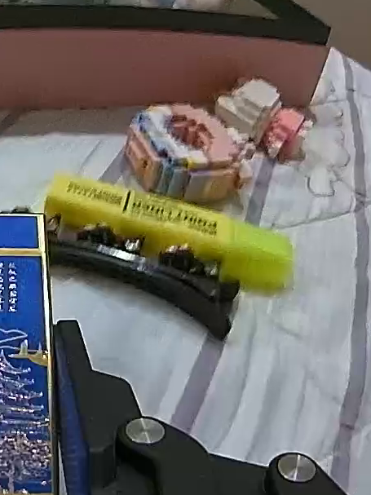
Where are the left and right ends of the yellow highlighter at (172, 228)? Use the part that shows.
(48, 186) and (294, 270)

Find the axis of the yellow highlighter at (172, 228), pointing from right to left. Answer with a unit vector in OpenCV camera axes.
x=-0.94, y=-0.32, z=-0.13

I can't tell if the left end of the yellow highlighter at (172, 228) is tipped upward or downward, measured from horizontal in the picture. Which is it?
Upward

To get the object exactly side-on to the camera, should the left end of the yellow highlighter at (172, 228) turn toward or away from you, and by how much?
Turn it 5 deg away from me

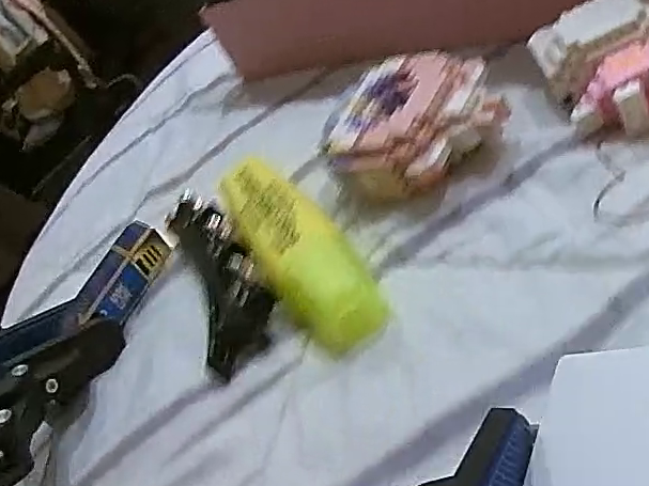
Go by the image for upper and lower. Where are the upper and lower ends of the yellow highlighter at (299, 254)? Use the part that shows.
(237, 164) and (367, 340)

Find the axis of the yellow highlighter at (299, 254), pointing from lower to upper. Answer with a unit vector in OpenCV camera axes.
x=-0.41, y=-0.47, z=0.78

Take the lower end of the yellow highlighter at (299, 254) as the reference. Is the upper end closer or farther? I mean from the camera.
Farther

